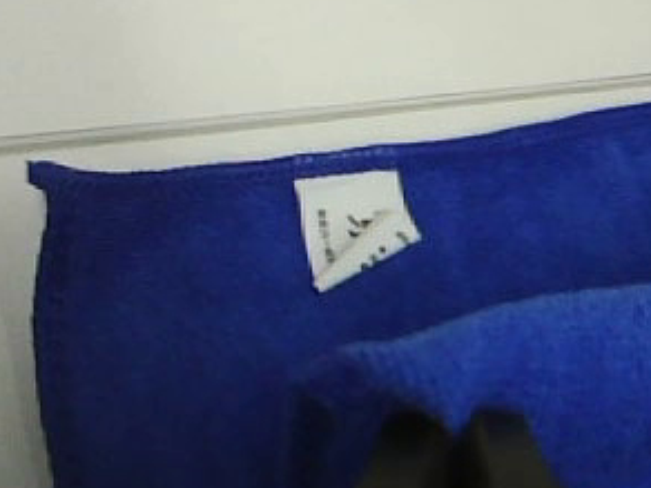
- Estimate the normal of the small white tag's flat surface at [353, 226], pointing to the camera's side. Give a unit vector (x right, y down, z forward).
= x=0.21, y=-0.43, z=-0.88
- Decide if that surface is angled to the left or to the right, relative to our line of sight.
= Right
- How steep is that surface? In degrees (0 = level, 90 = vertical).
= 1°
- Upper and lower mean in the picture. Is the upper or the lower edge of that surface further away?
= Upper
